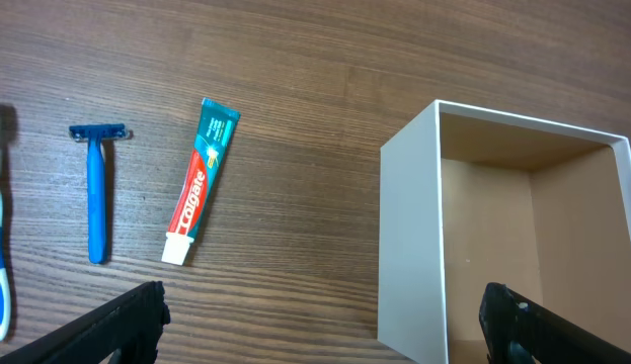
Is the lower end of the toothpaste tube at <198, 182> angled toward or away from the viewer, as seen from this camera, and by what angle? 16° toward
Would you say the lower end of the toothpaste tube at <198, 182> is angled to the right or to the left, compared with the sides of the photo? Left
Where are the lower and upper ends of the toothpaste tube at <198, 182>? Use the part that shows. <171, 263> and <224, 105>
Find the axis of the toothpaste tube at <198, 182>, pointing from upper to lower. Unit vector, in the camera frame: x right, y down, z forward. x=-0.18, y=0.92, z=-0.35
